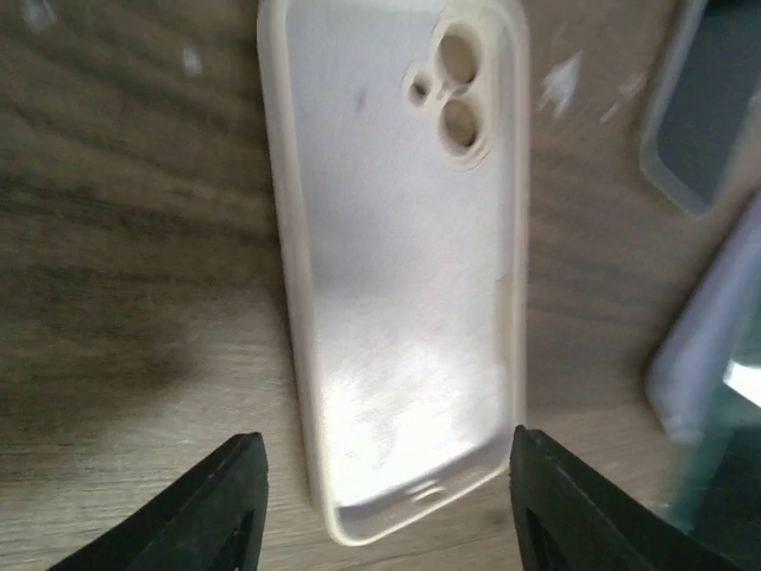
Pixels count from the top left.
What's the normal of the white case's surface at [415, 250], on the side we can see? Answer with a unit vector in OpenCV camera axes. [0.53, 0.19, -0.83]
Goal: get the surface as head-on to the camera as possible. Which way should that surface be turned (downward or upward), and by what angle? turn it 9° up
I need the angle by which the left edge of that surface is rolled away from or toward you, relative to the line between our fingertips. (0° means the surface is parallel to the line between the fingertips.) 33° toward
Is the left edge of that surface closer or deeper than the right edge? closer
